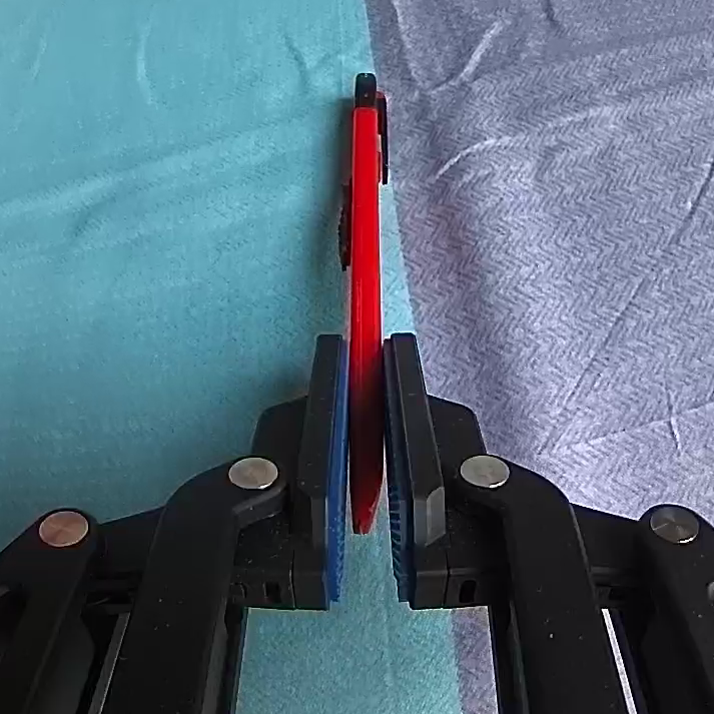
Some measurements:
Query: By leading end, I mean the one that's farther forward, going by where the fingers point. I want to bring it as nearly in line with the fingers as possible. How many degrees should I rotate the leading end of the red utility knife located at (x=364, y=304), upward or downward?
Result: turn it down by 33°
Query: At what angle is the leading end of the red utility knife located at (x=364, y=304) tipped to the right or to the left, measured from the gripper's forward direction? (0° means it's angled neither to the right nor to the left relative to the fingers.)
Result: 0°
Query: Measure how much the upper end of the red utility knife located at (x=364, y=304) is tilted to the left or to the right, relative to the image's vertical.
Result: 0°
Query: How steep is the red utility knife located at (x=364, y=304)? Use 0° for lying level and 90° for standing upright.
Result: 7°
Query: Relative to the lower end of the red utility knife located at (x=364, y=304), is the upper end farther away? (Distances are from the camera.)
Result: yep
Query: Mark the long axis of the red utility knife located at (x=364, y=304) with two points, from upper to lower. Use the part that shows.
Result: (x=365, y=74) and (x=364, y=533)
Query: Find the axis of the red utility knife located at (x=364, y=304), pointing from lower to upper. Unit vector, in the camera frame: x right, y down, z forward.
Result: [0.01, -0.90, 0.44]
